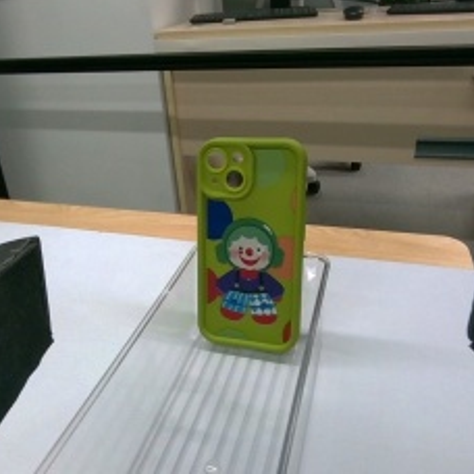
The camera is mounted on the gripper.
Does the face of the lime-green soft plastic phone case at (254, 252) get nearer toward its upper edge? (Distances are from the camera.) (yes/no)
Yes.

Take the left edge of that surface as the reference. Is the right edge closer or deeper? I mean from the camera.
Closer.

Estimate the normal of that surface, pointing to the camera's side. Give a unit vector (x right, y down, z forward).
[-0.27, 0.22, -0.94]

